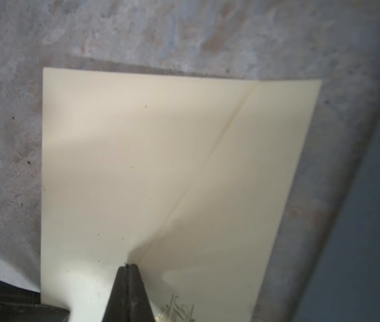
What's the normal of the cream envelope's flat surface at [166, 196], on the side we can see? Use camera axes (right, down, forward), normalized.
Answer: [-0.08, 0.07, -0.99]
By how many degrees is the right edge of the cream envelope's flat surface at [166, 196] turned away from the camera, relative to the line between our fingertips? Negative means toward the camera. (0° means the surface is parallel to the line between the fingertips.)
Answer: -25
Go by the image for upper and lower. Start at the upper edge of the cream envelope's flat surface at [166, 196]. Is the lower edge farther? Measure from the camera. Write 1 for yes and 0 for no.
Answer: 1
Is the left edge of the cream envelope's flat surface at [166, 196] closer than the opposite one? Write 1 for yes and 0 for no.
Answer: 0
